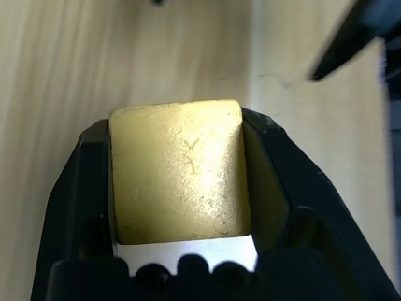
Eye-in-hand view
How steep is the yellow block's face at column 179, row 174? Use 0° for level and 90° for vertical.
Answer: 8°.
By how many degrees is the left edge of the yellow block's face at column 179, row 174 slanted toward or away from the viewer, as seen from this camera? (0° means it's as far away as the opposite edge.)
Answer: 3° toward.
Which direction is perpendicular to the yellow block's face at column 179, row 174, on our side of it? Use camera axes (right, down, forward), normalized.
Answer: x=0.11, y=-0.04, z=-0.99
